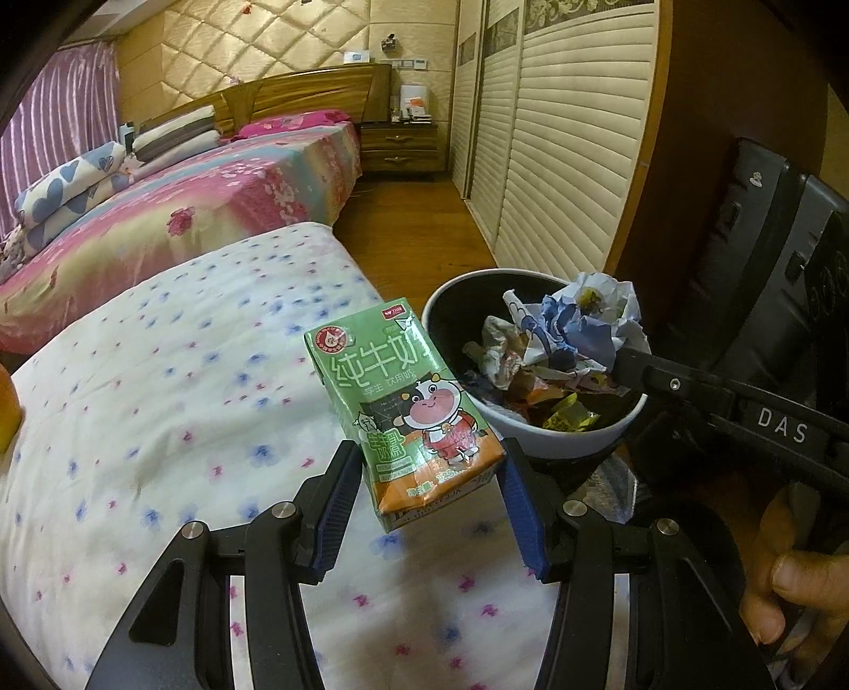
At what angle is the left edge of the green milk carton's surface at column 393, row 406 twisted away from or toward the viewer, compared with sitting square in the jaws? 0 degrees
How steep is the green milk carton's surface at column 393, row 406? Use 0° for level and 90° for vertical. 8 degrees
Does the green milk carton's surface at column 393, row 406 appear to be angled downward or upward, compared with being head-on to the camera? upward
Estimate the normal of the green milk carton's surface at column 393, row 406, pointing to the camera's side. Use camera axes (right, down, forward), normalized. x=0.01, y=-0.63, z=-0.78
